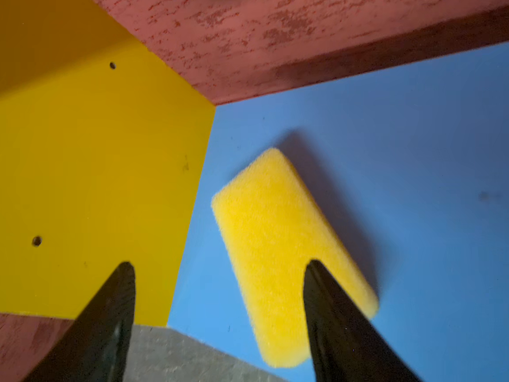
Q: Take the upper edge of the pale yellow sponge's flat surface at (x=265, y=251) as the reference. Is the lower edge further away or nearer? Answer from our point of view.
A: Nearer.
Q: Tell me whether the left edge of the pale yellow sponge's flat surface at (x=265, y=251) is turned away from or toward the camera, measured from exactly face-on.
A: Away.
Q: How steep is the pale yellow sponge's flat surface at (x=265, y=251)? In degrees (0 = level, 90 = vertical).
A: 2°.
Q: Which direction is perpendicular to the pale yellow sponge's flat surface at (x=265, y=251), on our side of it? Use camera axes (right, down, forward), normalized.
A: x=-0.51, y=-0.30, z=-0.80
